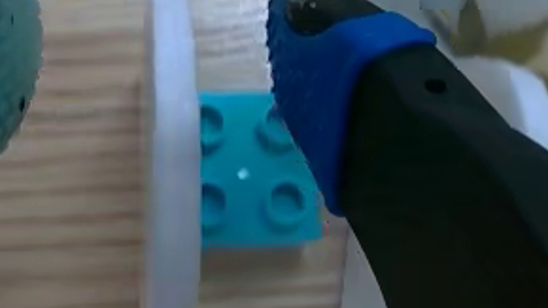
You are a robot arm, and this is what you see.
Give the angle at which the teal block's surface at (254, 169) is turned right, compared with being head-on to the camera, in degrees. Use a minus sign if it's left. 7
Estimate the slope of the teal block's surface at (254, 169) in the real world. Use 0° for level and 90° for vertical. 1 deg
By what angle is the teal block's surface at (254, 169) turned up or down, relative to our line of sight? 8 deg up
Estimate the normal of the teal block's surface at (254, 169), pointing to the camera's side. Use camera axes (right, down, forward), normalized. [0.15, -0.16, -0.98]
